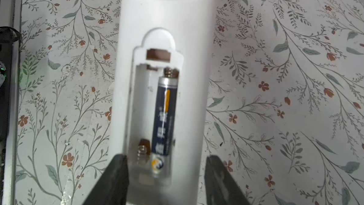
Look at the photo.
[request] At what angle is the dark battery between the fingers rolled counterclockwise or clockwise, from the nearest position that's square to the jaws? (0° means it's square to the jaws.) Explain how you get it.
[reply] Ends: upper (170, 68); lower (159, 155)
Axis, lower to upper (right, down, forward): [0.15, -0.97, -0.20]
Fingers: [-0.07, -0.64, 0.76]
Result: Clockwise by 9 degrees
